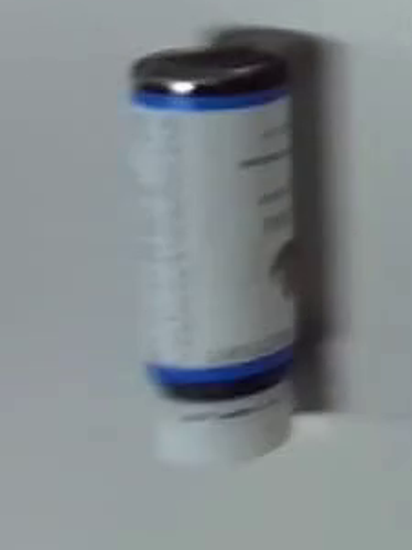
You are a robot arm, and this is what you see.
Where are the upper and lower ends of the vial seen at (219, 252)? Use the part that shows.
(214, 46) and (224, 464)

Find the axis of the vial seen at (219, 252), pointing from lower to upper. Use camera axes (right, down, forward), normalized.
x=-0.06, y=-0.93, z=-0.37

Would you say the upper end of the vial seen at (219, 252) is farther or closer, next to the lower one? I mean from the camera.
closer

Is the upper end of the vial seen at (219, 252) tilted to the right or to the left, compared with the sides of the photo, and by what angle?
1° left

